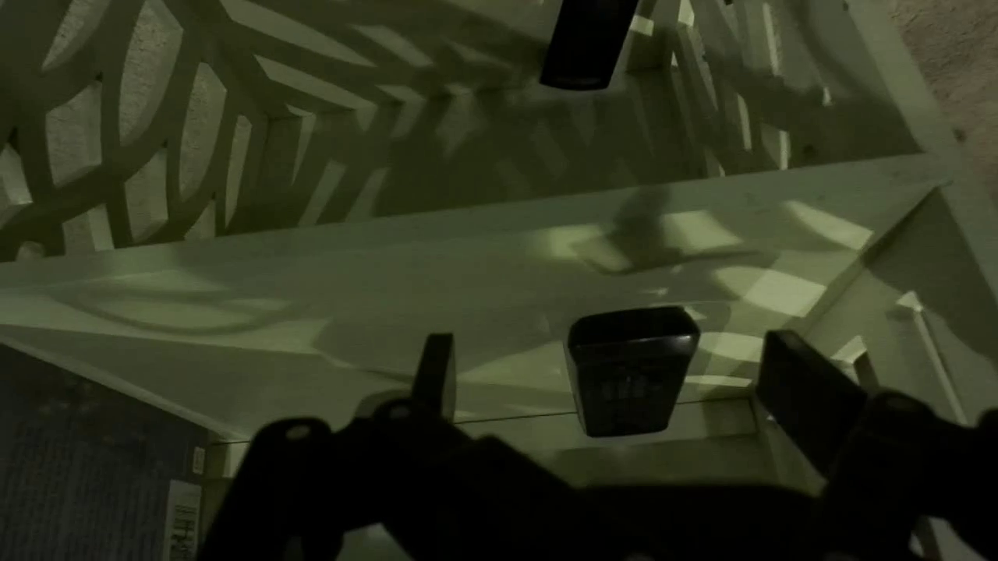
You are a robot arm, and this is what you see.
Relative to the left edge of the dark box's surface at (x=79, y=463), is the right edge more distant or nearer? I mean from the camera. more distant
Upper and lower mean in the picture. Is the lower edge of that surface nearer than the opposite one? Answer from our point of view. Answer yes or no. yes
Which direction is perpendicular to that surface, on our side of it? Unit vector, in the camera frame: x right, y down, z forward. (0.98, -0.20, -0.06)
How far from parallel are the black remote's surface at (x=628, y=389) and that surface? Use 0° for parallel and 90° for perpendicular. 83 degrees
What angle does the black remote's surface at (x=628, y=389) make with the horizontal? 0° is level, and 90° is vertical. 2 degrees
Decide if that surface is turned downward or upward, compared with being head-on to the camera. down
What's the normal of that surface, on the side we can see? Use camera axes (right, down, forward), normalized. (0.02, 0.87, -0.49)
